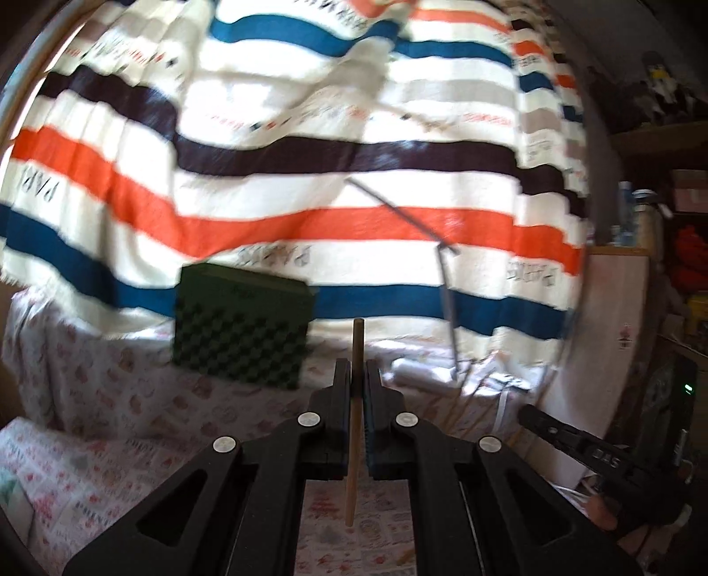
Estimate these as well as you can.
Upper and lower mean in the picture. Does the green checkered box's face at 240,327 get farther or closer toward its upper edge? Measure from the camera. closer
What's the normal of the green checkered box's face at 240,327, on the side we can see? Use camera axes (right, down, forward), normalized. [0.24, 0.15, -0.96]
